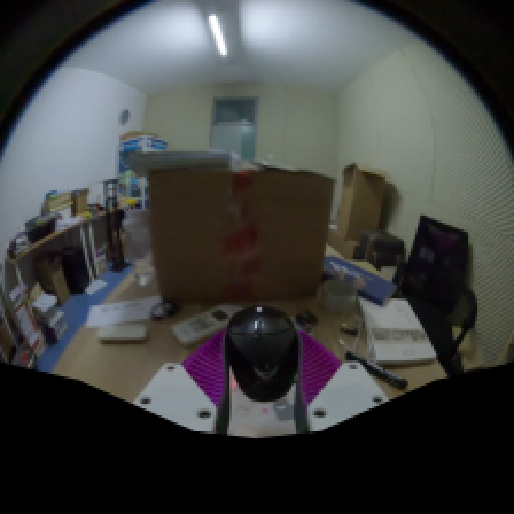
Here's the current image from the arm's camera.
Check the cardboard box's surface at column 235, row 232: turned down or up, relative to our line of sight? down
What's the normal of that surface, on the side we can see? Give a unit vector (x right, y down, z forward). (0.19, 0.37, -0.91)
